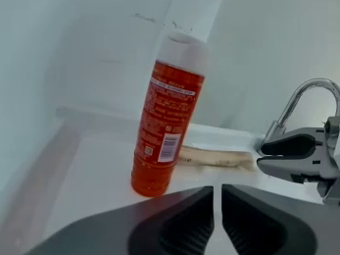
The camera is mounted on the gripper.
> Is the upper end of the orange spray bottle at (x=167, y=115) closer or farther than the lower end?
closer
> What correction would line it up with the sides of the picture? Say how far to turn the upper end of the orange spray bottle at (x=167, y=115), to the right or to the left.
turn it 15 degrees left
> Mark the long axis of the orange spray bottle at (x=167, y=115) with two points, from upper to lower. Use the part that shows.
(x=192, y=37) and (x=148, y=197)
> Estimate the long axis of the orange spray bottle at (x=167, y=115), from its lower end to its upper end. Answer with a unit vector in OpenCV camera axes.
x=0.24, y=-0.87, z=-0.43
